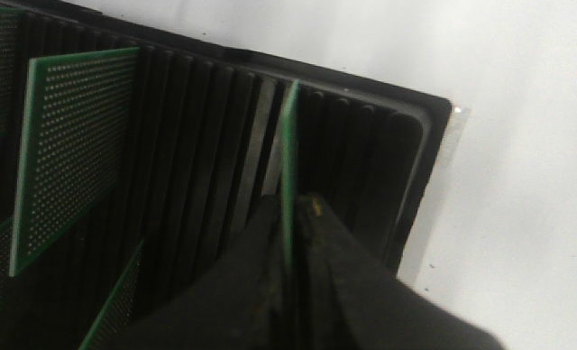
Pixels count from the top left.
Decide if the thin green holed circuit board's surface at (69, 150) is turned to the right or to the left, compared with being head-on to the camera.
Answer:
right
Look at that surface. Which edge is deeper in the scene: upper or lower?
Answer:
lower
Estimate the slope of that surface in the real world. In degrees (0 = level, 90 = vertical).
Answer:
70 deg
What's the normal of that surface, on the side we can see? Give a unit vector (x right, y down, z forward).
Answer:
[0.98, 0.19, 0.05]
